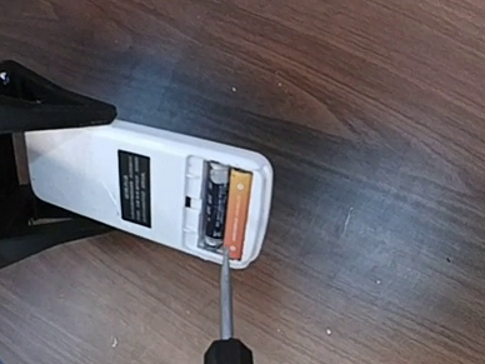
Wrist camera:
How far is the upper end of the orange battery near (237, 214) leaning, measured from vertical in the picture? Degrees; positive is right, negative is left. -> 6
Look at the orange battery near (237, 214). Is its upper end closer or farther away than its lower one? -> Closer
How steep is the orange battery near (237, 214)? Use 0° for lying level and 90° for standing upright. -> 37 deg
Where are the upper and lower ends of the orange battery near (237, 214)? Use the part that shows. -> (241, 170) and (232, 259)
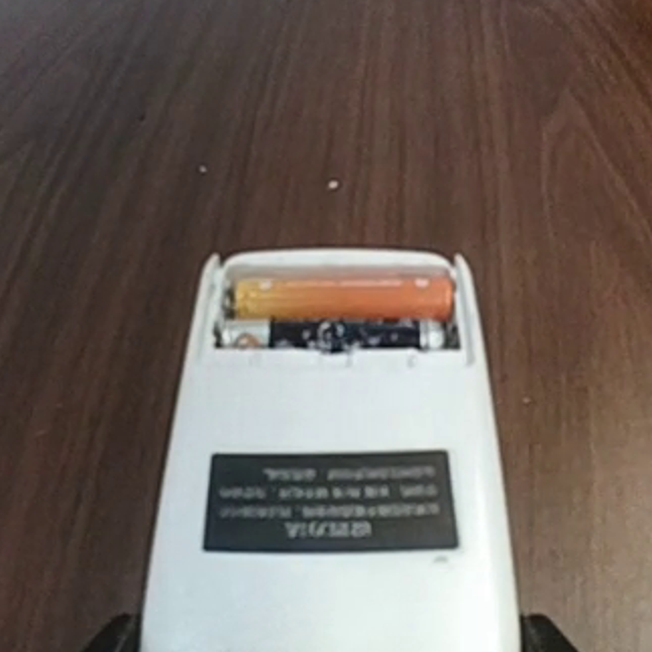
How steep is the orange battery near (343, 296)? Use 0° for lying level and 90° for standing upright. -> 8 deg
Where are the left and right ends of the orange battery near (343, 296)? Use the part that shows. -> (233, 297) and (453, 295)
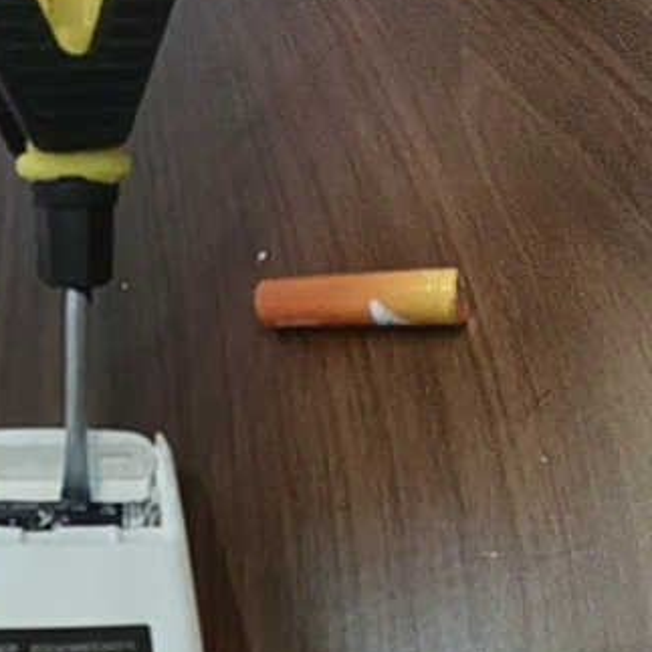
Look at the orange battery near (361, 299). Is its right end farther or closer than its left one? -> Closer
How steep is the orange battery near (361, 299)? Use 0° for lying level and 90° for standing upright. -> 1 deg
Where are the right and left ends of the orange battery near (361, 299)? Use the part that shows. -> (466, 295) and (256, 306)
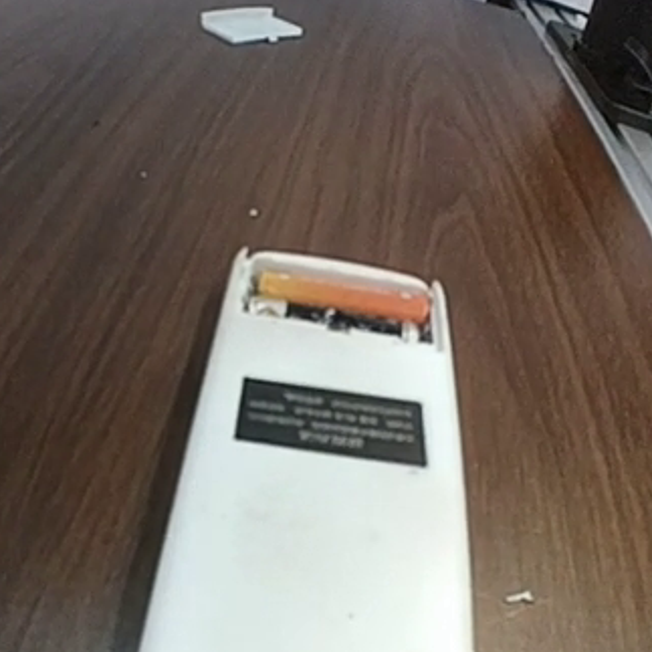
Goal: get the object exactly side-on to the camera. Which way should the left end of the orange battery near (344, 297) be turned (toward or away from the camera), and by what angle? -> Turn it away from the camera by 5 deg
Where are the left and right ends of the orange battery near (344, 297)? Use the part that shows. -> (258, 284) and (430, 312)
